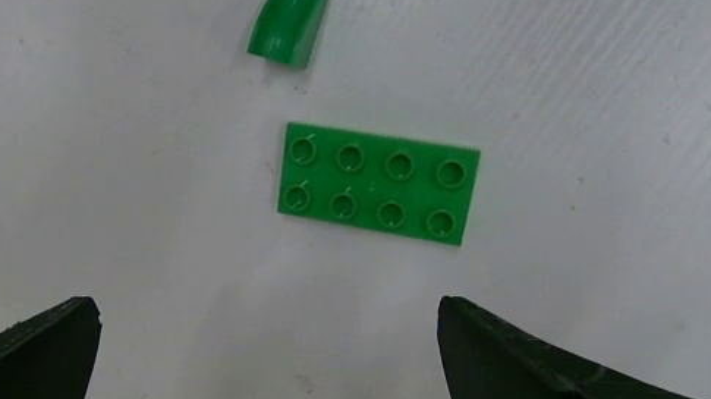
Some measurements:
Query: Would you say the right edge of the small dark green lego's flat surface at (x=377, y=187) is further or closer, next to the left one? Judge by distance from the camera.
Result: Closer
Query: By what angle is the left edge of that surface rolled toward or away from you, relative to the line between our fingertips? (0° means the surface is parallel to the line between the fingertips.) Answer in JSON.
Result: {"direction": "away", "degrees": 17}
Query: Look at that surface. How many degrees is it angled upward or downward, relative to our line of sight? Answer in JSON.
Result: {"direction": "down", "degrees": 11}
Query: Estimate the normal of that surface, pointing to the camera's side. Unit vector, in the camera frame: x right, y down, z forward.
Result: [-0.17, 0.22, -0.96]
